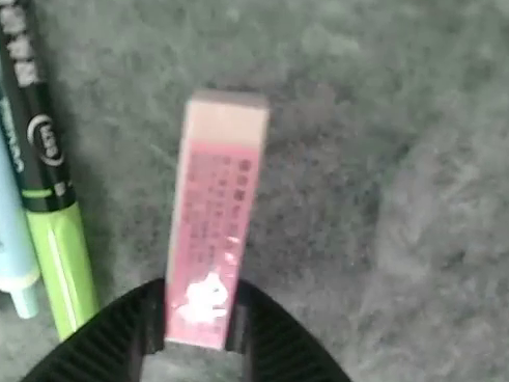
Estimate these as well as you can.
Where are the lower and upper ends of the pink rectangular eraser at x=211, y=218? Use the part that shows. x=191, y=345 and x=230, y=91
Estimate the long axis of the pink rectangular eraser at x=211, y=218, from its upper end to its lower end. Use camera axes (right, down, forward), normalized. [-0.17, 0.94, 0.31]
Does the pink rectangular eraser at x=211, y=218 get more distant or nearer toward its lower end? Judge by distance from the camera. More distant.
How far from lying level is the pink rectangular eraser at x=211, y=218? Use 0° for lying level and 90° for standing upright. 2 degrees.
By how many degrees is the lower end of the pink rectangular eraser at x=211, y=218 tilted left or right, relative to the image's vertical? Left by 9 degrees.
